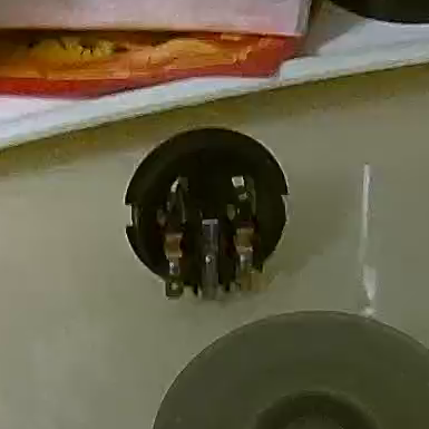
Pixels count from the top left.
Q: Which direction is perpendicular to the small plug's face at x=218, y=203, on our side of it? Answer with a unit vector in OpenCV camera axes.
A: [0.08, 0.23, -0.97]
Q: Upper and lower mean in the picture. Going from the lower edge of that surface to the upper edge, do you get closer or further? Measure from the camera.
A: Closer.
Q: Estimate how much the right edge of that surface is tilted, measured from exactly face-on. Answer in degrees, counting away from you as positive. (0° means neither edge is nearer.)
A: 5
